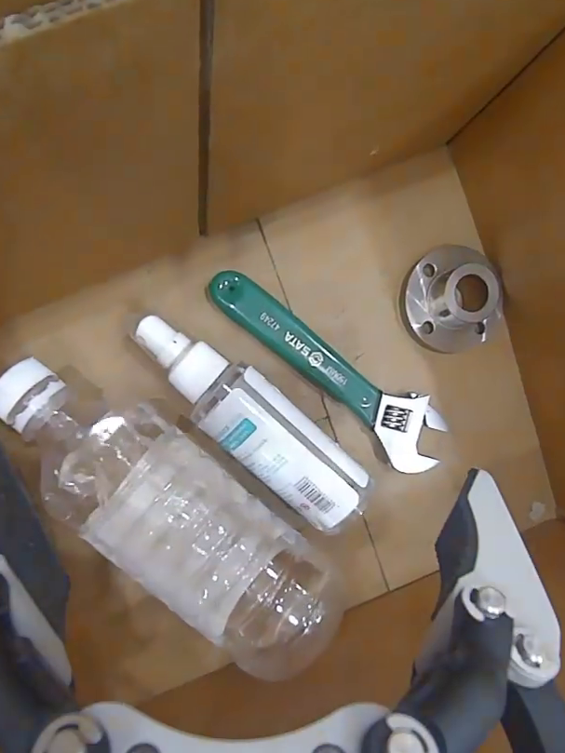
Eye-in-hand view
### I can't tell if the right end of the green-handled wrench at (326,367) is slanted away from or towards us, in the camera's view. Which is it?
Away.

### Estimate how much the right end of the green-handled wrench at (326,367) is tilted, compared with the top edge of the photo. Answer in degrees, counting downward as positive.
38

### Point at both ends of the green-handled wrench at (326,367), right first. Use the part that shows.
(441,459) and (213,277)

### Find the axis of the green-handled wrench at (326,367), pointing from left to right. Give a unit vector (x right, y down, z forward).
x=0.78, y=0.60, z=0.17

